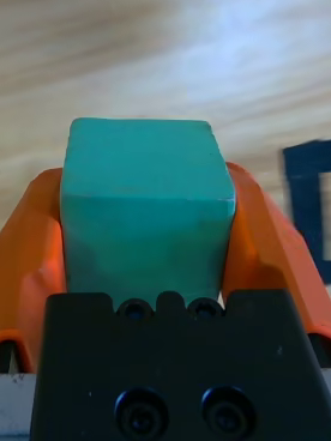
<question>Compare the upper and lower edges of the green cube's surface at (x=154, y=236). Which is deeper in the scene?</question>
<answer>Lower.</answer>
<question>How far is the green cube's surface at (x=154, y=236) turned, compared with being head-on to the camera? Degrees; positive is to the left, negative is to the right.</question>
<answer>-5</answer>
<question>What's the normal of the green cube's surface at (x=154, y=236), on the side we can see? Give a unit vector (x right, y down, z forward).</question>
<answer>x=0.09, y=0.62, z=-0.78</answer>
